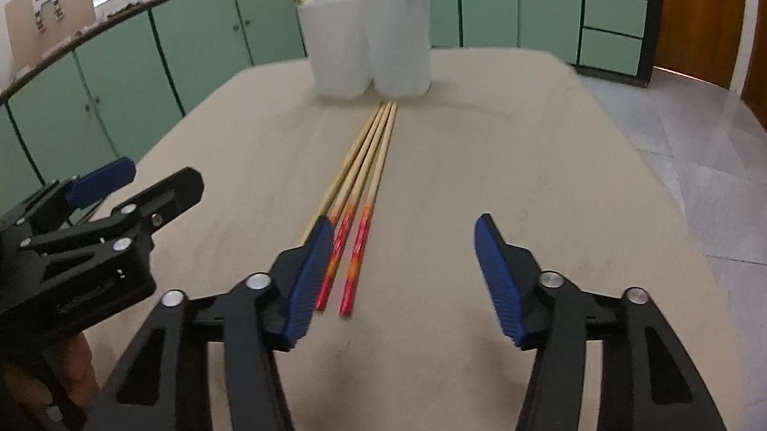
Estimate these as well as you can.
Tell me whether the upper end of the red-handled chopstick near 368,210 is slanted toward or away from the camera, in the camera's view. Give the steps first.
Ends: upper 395,103; lower 343,317
Axis, lower to upper (right, down, forward): x=0.14, y=-0.73, z=0.66
Result: away
